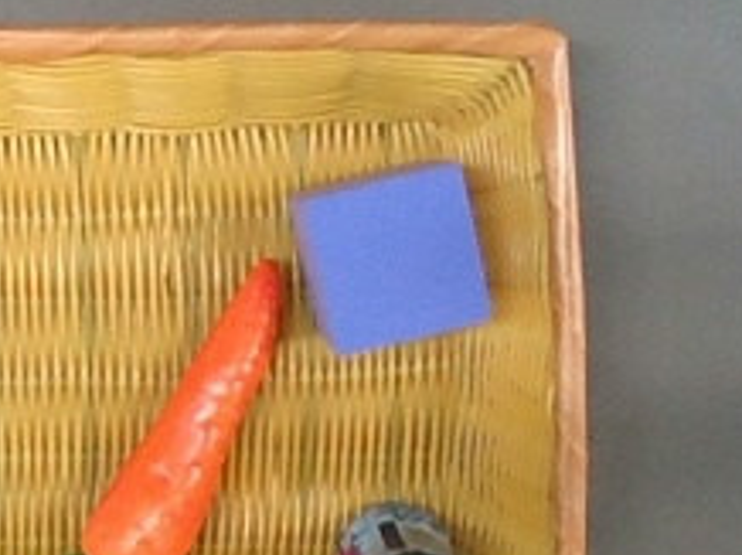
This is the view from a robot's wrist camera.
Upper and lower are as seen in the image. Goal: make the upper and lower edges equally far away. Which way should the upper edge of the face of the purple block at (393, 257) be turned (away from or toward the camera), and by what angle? Turn it 2 degrees away from the camera
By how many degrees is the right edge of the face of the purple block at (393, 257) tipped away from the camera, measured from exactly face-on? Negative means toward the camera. 8
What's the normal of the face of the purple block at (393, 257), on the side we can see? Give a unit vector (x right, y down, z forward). [0.12, 0.06, -0.99]
